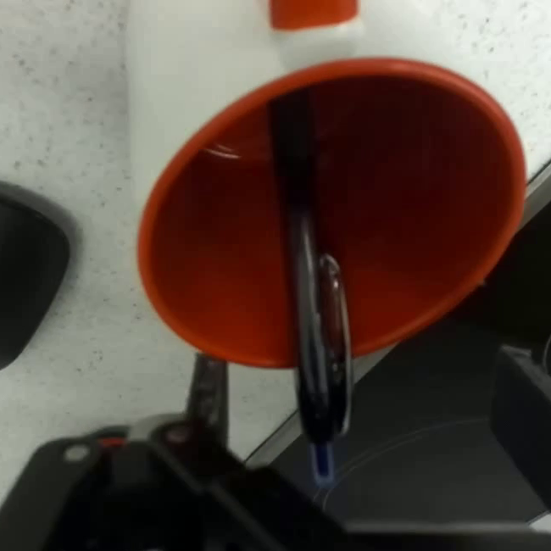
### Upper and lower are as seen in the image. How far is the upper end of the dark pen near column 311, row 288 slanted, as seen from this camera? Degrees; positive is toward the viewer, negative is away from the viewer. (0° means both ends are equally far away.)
-6

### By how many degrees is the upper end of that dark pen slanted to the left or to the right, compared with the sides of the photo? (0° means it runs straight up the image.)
8° left

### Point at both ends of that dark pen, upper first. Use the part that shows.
column 284, row 96 and column 338, row 479

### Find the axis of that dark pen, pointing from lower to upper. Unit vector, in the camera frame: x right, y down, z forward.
(-0.13, -0.98, 0.12)

